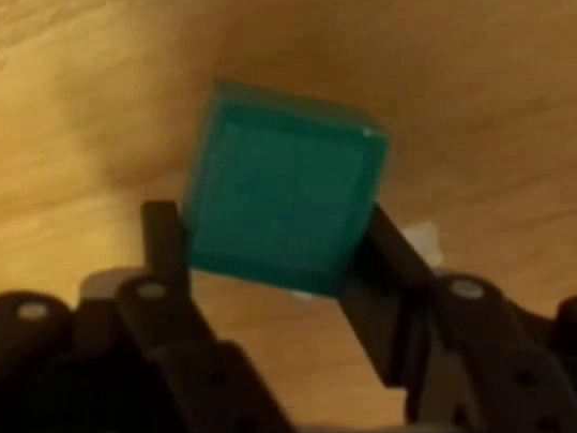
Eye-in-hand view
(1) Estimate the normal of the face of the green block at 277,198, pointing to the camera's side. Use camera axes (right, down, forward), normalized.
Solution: [0.12, 0.30, -0.95]
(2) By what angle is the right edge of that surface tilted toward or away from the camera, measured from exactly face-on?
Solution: 6° away from the camera.
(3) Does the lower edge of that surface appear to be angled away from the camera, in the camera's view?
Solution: Yep.
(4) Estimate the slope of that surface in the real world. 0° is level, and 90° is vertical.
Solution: 9°.
